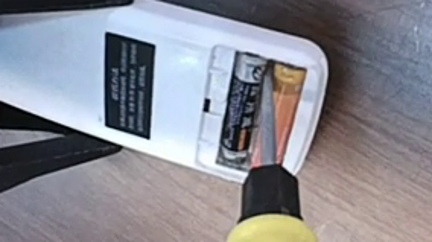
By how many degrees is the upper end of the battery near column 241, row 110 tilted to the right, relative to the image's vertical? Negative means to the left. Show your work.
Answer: Ends: upper column 250, row 54; lower column 233, row 166
Result: 9
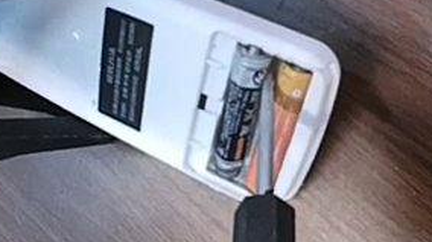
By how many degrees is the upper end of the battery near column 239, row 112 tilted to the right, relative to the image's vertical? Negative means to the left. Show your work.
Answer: Ends: upper column 254, row 46; lower column 224, row 177
Result: 13
